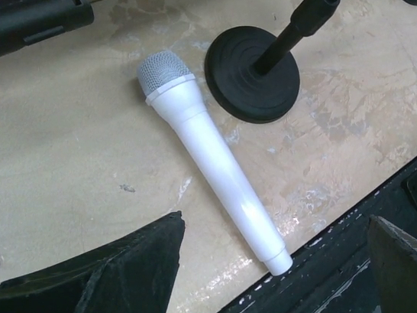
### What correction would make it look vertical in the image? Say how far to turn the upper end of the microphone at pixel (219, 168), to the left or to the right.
turn it to the right by 33 deg

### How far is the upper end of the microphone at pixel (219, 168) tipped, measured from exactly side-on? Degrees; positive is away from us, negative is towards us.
-5

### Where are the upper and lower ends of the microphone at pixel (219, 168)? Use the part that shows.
(147, 57) and (287, 270)

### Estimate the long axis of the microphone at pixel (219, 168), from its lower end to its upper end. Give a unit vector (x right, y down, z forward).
(-0.54, -0.84, -0.04)

